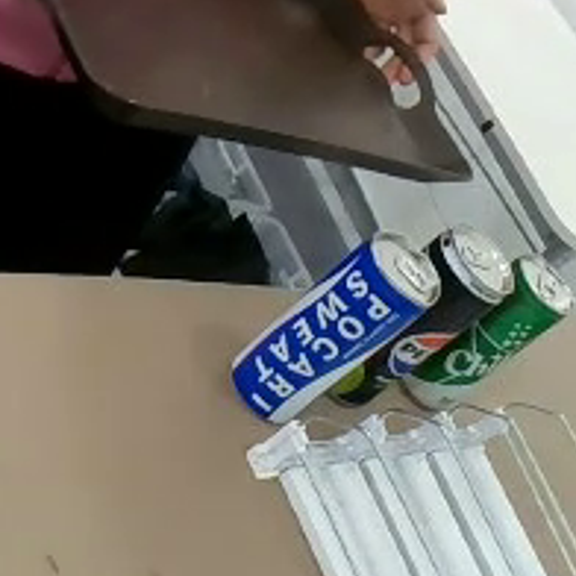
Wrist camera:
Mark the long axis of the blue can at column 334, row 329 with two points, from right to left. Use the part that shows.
column 423, row 255 and column 246, row 405
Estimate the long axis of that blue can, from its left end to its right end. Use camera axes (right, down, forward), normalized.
[0.65, -0.60, -0.47]
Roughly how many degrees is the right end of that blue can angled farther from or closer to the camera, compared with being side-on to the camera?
28 degrees closer to the camera
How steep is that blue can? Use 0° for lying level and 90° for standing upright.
85 degrees
